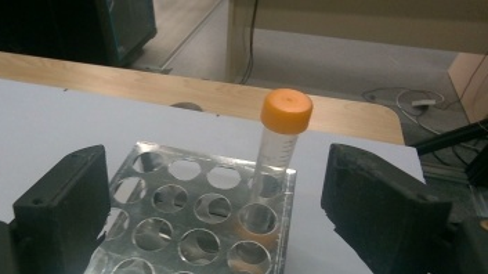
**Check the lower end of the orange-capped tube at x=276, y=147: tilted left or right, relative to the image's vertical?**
left

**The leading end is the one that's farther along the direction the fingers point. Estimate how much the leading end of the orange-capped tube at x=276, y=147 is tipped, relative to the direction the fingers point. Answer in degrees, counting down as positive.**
61

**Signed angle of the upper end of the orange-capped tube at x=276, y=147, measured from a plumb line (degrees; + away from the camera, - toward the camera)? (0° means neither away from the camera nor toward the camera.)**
-1

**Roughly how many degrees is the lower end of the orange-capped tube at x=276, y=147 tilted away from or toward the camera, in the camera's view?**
44° away from the camera

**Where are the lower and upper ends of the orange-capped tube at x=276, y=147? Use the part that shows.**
x=262, y=203 and x=290, y=89

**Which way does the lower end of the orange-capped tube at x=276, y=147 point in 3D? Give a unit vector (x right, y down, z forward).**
[-0.09, 0.74, 0.66]

